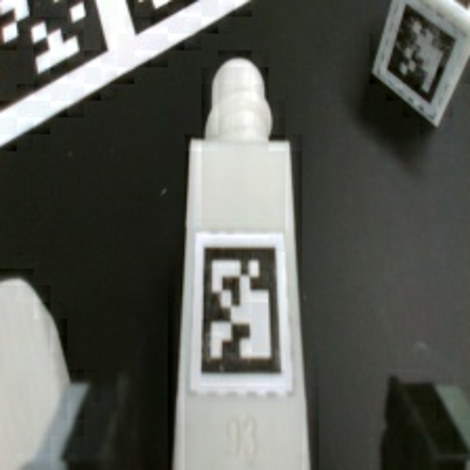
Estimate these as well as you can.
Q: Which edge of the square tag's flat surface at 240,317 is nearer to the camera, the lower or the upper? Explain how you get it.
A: Normal (right, down, forward): (0.01, -0.53, -0.85)
Result: the lower edge
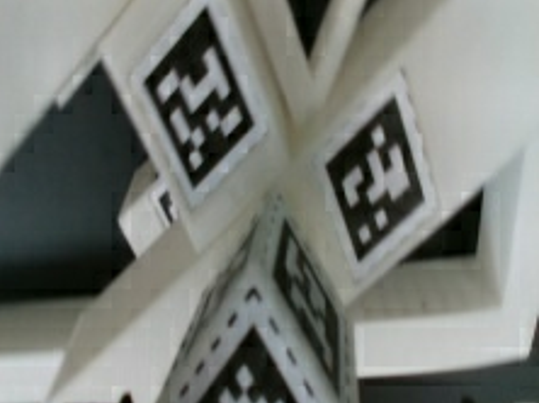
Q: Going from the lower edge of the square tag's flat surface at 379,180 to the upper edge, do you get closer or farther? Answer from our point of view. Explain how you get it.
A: Normal (right, down, forward): (0.01, 0.44, -0.90)
Result: closer
